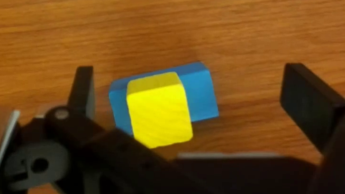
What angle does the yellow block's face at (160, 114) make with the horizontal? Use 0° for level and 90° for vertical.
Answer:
0°
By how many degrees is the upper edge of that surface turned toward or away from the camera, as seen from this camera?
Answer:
20° toward the camera
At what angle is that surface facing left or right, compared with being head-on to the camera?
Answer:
4° right
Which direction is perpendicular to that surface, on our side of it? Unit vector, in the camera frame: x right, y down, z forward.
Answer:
x=0.09, y=0.29, z=-0.95
